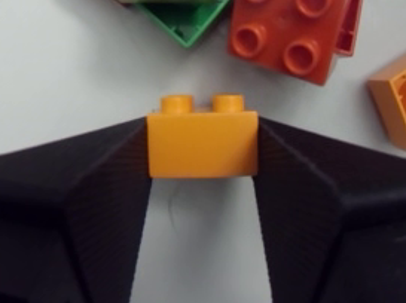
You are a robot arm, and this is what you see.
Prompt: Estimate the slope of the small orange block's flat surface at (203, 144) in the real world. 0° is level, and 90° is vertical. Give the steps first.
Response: Normal (right, down, forward): (-0.02, 0.29, -0.96)
Up: (-0.04, 0.23, -0.97)
Result: 4 degrees

